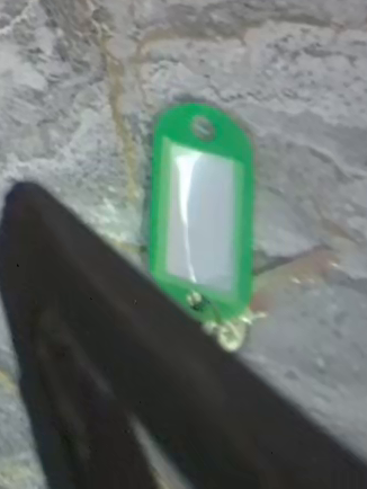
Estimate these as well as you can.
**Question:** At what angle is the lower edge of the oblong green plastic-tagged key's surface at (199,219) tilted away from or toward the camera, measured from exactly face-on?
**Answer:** 3° away

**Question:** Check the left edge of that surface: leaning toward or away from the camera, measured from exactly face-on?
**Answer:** toward

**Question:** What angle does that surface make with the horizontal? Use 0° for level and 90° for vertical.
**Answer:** 1°

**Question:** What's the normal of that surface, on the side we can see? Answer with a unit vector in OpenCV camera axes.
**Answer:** x=0.29, y=0.08, z=-0.95

